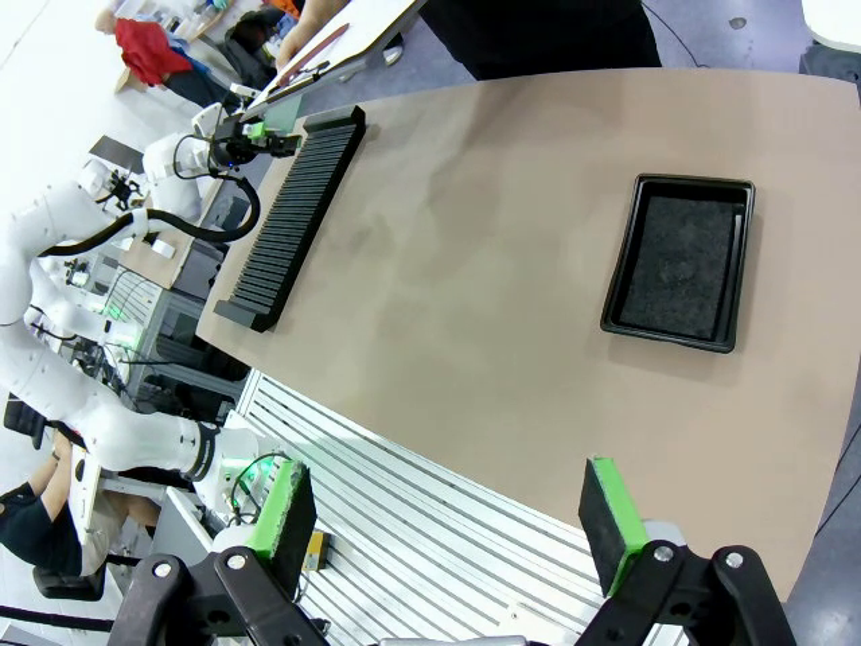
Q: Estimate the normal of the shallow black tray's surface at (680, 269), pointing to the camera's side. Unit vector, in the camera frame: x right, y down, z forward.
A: x=-0.54, y=-0.33, z=-0.77
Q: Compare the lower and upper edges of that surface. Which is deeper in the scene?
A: The upper edge.
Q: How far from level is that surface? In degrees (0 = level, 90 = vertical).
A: 2 deg.
